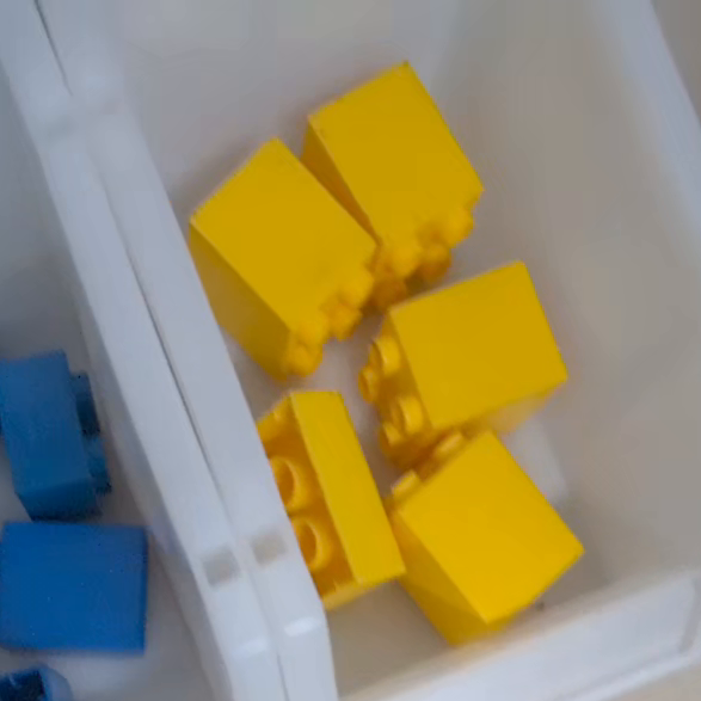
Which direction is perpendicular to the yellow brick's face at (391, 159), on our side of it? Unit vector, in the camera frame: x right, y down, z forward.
x=0.19, y=-0.42, z=-0.89
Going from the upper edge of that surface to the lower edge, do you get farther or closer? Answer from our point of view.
Closer.
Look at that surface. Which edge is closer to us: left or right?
Left.
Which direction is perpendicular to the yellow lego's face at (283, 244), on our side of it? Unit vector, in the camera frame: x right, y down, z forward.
x=0.12, y=-0.34, z=-0.93
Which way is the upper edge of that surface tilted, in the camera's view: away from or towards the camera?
Away.
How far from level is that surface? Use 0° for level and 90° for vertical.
6 deg.
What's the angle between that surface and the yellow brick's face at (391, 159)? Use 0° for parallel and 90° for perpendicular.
6 deg.
